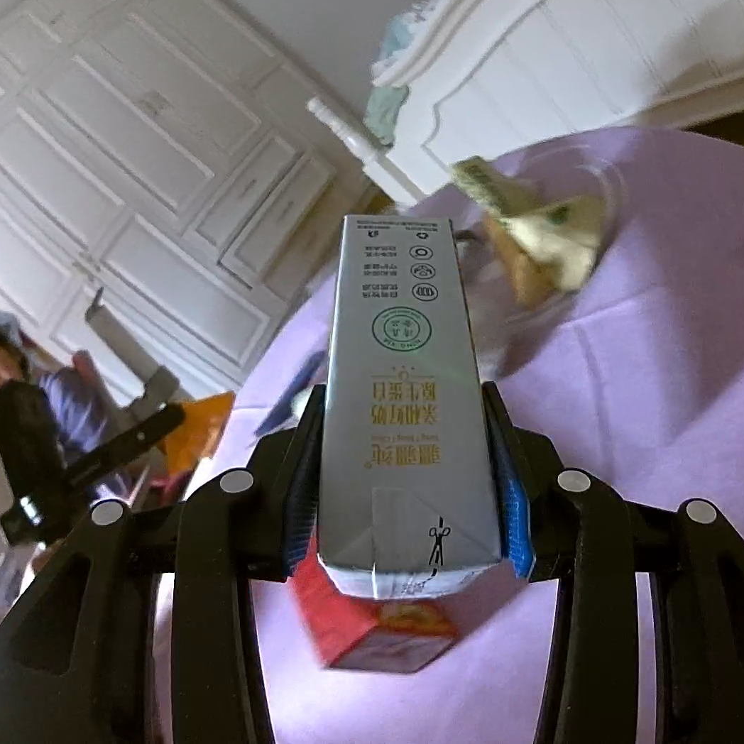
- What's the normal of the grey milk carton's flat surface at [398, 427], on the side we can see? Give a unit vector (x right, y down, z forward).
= x=-0.03, y=-0.54, z=-0.84
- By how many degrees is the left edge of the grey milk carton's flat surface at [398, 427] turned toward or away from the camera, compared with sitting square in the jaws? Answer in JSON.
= {"direction": "toward", "degrees": 1}
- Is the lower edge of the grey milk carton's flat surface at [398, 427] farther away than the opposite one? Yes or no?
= no
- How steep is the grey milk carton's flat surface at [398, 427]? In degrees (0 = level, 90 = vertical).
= 47°
